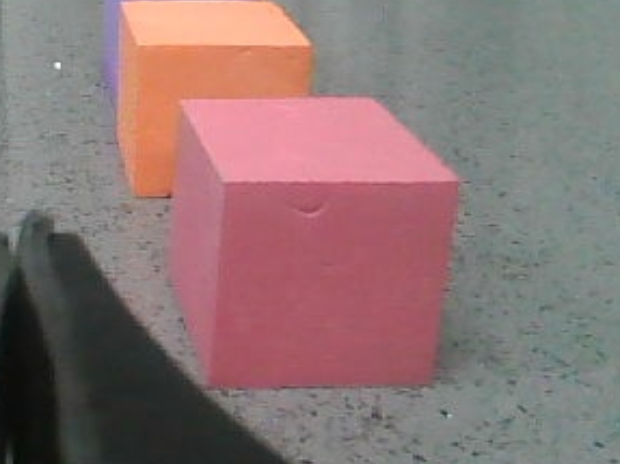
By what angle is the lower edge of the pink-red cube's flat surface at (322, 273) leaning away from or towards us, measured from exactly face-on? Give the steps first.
Normal (right, down, forward): [0.23, 0.44, -0.87]
Result: away by 29°

